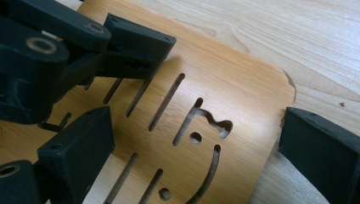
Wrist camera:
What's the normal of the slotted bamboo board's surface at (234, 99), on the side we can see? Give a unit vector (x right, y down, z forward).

(-0.10, -0.25, -0.96)

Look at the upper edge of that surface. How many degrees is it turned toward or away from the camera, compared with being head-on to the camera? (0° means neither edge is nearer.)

Away by 16°

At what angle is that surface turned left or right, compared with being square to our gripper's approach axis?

Left by 8°

